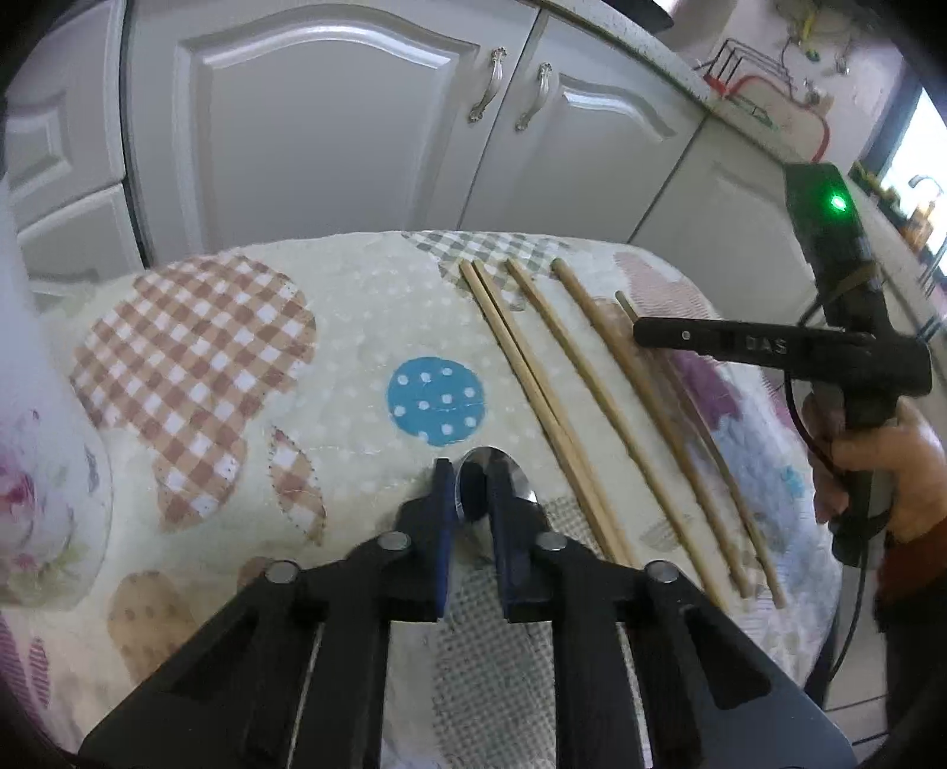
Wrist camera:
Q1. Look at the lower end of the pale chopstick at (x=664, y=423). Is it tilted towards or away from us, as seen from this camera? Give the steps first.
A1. Ends: lower (x=746, y=597); upper (x=553, y=261)
Axis, upper to lower (right, down, forward): x=0.38, y=0.81, z=-0.44
Result: Towards.

